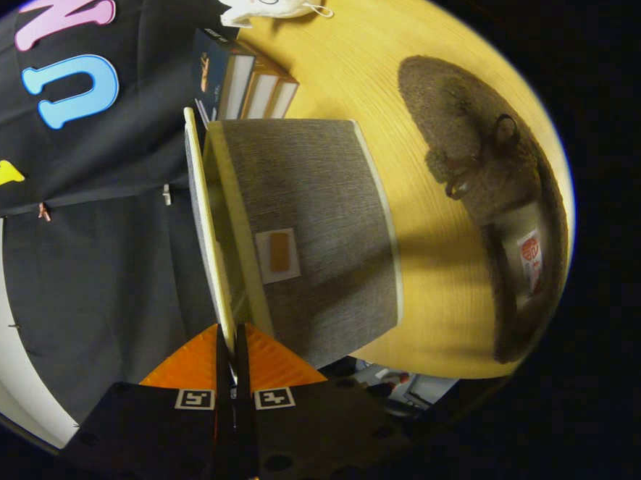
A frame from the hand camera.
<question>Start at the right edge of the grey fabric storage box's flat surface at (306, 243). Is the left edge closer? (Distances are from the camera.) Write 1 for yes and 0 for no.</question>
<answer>1</answer>
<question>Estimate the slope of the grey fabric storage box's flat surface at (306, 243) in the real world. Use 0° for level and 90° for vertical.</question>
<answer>87 degrees</answer>
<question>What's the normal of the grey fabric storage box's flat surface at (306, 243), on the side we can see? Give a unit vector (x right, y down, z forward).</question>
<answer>(0.58, -0.07, -0.81)</answer>
